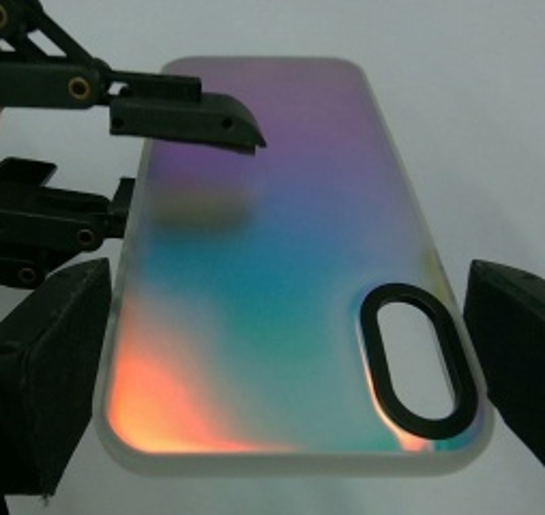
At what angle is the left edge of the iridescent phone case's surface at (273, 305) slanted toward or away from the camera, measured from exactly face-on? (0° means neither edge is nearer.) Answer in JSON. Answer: {"direction": "toward", "degrees": 4}
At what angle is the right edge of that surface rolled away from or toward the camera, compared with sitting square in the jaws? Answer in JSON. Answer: {"direction": "none", "degrees": 0}
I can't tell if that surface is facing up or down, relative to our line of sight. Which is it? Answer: up
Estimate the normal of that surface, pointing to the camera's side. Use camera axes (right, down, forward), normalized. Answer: x=0.06, y=-0.52, z=-0.85
